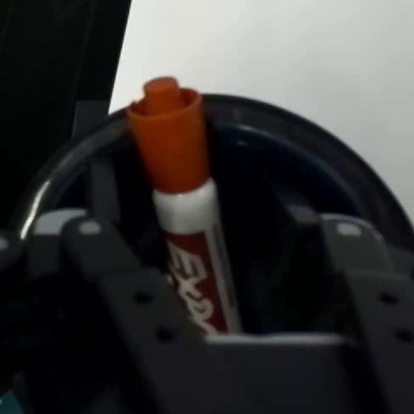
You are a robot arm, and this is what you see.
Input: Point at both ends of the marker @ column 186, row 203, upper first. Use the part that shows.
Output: column 159, row 78 and column 216, row 336
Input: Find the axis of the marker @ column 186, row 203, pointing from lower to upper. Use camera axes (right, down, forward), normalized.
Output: x=-0.17, y=-0.86, z=-0.47
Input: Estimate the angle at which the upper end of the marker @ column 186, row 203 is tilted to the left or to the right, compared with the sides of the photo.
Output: to the left by 12 degrees
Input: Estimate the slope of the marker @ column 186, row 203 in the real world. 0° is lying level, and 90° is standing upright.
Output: 43 degrees
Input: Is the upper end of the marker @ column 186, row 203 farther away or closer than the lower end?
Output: closer
